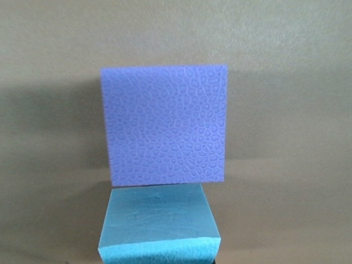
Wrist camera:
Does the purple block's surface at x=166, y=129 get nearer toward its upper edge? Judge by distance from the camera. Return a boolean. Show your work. Normal (right, down, forward): x=0.05, y=0.20, z=-0.98
Result: True
